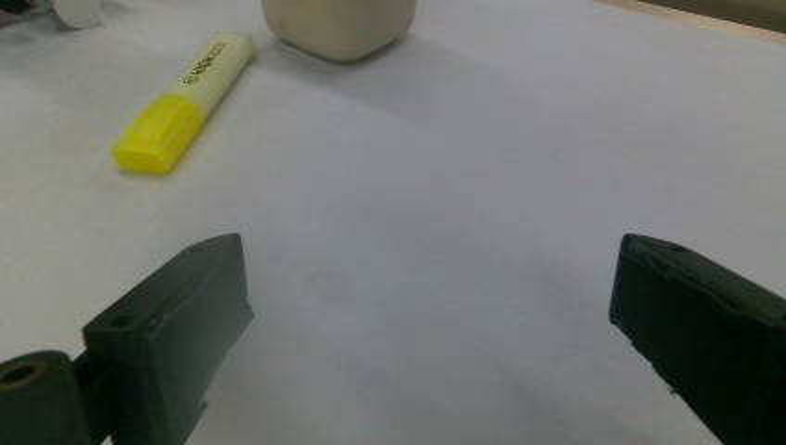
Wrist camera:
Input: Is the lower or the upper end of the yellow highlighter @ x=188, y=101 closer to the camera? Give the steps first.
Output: Ends: lower x=129, y=172; upper x=245, y=32
Axis, upper to lower (right, down, forward): [-0.10, 0.74, -0.66]
Result: lower
